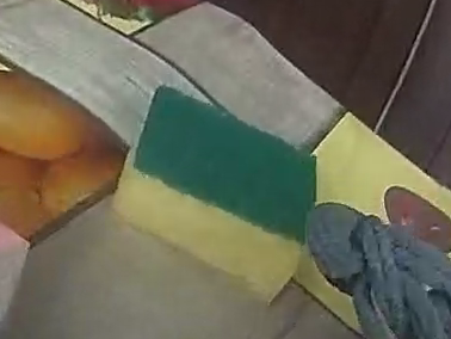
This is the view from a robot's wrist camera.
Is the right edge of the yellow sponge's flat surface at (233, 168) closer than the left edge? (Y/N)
N
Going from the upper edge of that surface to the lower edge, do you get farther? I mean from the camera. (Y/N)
N
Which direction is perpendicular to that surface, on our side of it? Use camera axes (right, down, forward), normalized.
[0.40, -0.69, -0.60]
